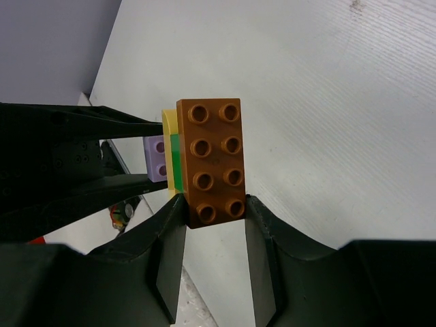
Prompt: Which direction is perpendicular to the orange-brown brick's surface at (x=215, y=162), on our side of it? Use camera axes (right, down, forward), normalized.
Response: x=0.23, y=0.08, z=-0.97

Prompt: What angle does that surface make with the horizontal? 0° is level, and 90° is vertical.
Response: 55 deg.

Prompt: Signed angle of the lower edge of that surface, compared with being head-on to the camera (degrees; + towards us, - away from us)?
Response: -5

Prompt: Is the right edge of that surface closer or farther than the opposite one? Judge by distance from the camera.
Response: Farther.

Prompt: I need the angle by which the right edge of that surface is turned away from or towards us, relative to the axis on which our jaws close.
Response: 14 deg away.

